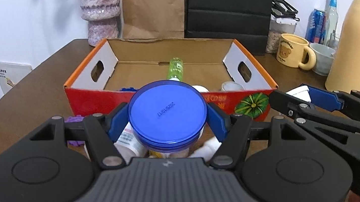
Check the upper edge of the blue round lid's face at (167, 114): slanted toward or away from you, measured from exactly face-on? Away from me
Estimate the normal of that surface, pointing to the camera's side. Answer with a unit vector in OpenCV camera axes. x=0.03, y=-0.58, z=-0.81
